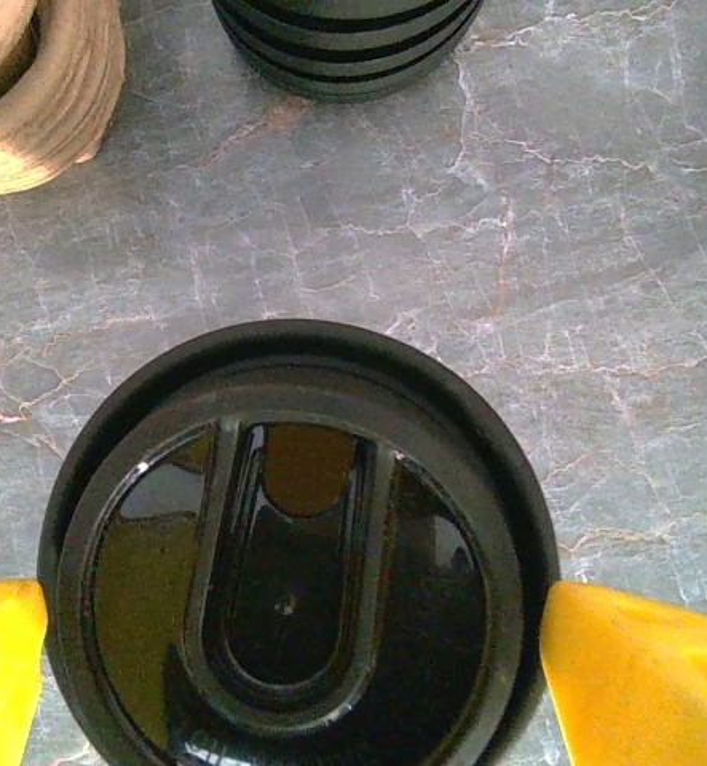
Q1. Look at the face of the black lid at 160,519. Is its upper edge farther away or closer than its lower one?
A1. closer

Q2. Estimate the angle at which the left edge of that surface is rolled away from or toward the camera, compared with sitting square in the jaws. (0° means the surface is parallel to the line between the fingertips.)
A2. 6 deg away from the camera

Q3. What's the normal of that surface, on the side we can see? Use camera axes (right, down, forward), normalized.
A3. (-0.01, 0.07, -1.00)

